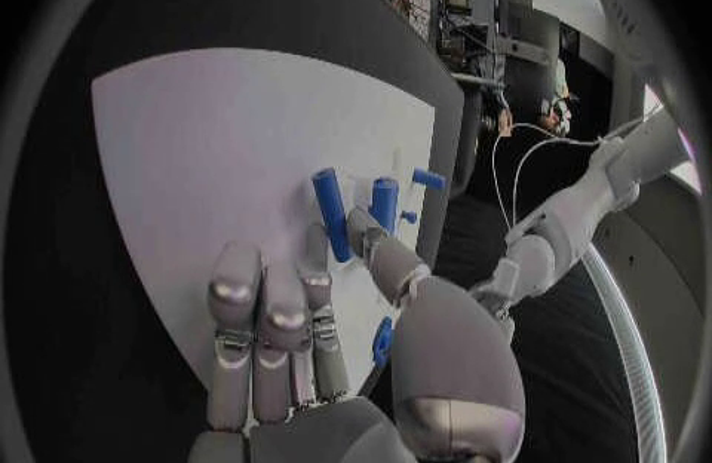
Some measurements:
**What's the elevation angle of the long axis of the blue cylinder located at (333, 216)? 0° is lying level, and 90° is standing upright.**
3°

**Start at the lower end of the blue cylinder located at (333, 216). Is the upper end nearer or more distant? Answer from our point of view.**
nearer

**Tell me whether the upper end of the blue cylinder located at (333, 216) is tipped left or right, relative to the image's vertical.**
left

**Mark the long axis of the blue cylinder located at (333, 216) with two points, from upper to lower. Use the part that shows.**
(323, 169) and (344, 261)

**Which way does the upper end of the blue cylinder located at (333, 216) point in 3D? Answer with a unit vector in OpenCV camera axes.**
x=-0.16, y=-0.79, z=-0.59

